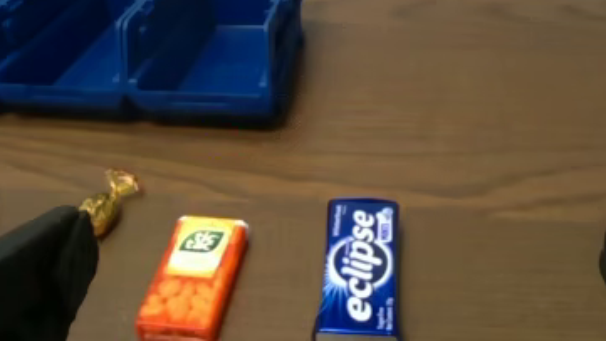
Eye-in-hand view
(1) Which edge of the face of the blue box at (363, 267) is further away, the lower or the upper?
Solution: upper
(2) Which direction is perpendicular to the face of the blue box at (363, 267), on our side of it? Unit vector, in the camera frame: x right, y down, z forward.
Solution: x=-0.05, y=-0.72, z=-0.69
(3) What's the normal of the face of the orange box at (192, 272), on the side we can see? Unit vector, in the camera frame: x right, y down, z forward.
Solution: x=-0.07, y=-0.72, z=-0.69
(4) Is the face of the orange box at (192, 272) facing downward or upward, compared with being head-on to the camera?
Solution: up
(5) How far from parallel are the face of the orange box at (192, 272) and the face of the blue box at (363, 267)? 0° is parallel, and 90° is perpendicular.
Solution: 1°
